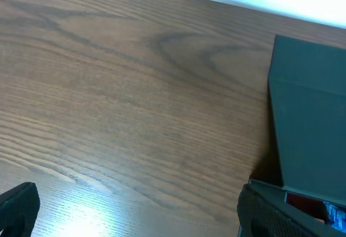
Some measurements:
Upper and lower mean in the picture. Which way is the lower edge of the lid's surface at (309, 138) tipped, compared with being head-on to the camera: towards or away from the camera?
Towards.
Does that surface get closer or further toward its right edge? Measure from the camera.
Further.
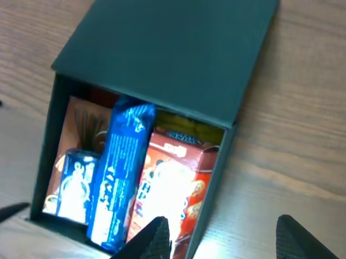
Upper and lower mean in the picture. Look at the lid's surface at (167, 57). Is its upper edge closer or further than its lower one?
Further.
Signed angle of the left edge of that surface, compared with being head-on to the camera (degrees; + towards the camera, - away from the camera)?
-14
